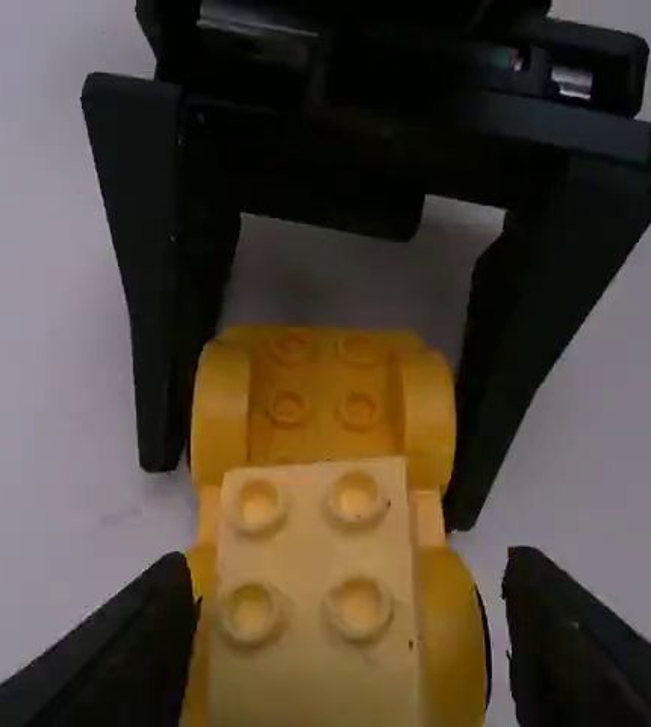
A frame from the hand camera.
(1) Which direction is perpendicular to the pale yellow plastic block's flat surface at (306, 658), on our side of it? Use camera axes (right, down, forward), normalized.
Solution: (-0.13, -0.46, -0.88)
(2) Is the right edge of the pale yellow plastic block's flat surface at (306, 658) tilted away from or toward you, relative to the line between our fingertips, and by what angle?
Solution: toward me by 5°
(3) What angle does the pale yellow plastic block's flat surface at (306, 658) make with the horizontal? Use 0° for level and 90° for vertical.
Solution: 13°
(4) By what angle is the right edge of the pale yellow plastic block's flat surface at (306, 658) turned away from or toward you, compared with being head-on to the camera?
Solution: toward me by 9°
